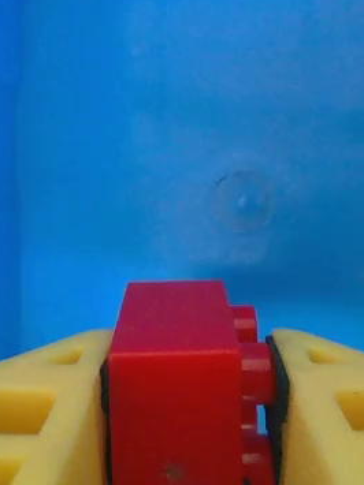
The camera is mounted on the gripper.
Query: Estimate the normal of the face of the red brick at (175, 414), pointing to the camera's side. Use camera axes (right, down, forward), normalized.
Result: (0.00, 0.23, -0.97)
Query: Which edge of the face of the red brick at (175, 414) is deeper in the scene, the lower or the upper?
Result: lower
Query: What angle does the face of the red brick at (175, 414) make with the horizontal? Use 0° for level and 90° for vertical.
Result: 18°
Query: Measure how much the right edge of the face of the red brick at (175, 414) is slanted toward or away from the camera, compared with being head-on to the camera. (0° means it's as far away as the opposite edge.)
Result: 1° toward
